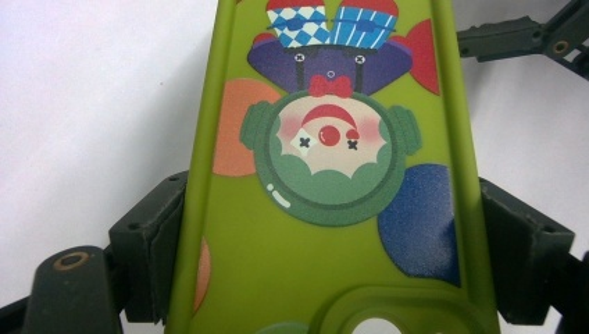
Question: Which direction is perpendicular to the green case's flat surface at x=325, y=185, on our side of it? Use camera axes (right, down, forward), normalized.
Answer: (-0.01, -0.30, -0.95)

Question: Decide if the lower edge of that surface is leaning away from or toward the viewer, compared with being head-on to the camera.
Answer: Toward.

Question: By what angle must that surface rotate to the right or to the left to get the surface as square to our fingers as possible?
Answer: Turn it 1 degree right.

